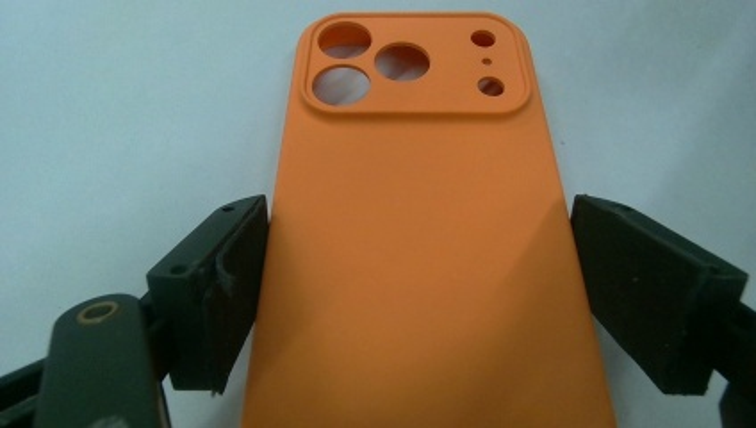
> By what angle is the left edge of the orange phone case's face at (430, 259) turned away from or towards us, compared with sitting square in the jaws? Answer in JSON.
{"direction": "away", "degrees": 1}
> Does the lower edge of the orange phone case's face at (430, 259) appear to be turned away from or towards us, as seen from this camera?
Towards.
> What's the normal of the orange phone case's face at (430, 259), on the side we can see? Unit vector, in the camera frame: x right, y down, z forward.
x=-0.02, y=-0.43, z=-0.90
